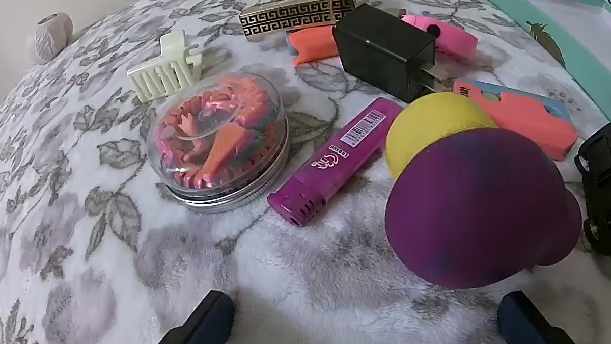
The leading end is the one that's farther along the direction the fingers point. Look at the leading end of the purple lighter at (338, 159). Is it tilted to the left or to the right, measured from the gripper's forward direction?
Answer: Right.
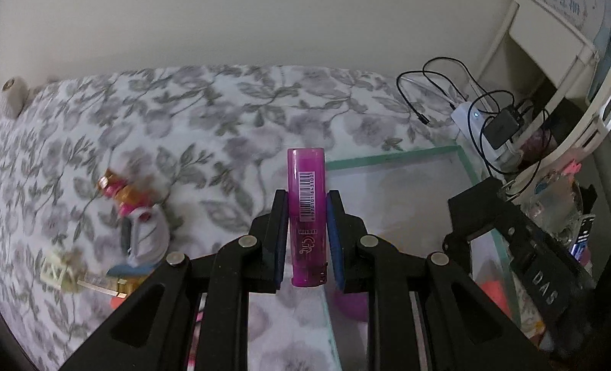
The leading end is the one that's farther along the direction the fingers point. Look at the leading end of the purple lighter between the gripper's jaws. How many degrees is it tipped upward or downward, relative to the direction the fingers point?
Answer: 69 degrees up.
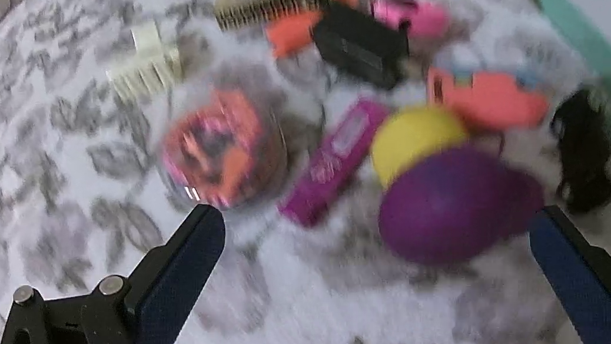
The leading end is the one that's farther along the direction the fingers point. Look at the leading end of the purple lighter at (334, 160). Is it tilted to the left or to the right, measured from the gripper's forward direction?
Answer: Right.
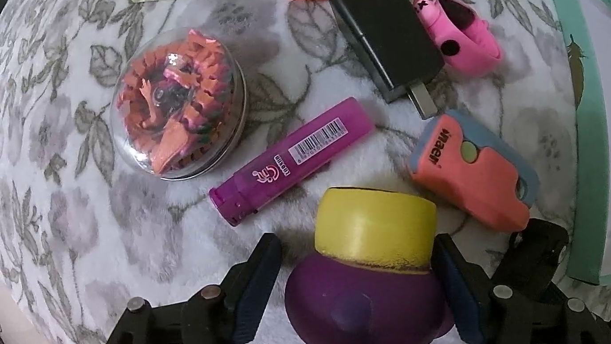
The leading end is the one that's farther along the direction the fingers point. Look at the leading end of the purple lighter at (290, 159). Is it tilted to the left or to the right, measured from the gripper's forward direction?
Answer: Right.
